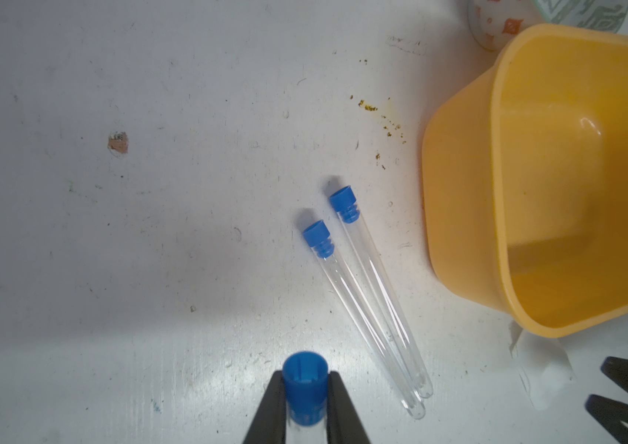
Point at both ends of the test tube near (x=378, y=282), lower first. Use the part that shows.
(x=426, y=397) and (x=339, y=189)
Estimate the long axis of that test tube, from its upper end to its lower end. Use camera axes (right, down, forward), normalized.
[0.42, 0.89, 0.18]
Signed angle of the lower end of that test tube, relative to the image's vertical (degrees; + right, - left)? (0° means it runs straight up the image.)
23
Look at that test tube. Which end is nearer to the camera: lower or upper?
upper
